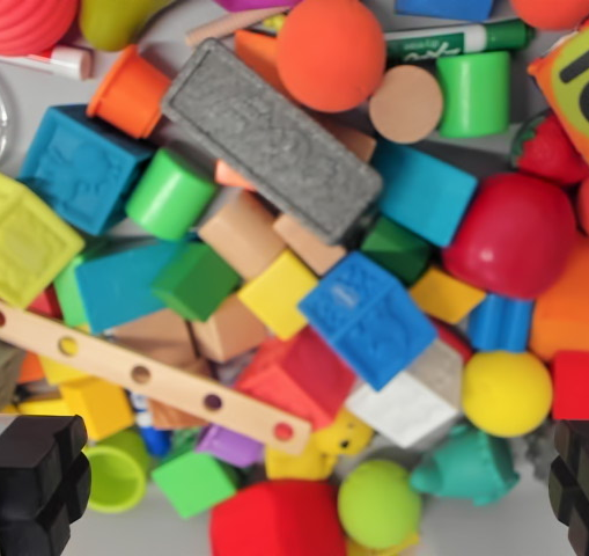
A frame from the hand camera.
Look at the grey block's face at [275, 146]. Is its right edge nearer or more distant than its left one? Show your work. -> Normal (right, down, forward): (-0.15, 0.10, -0.98)
Result: nearer
